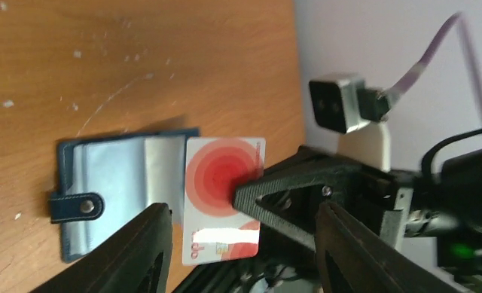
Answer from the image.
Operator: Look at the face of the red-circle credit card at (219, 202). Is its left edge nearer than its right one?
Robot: Yes
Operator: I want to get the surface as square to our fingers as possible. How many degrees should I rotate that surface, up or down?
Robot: Turn it 19° down
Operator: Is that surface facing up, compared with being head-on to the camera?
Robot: No
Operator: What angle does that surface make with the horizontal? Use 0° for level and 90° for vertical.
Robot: 41°
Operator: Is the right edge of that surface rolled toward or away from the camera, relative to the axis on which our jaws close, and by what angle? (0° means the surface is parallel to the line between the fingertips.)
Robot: 18° away
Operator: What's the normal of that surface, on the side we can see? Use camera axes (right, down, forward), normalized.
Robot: (0.30, 0.20, -0.93)
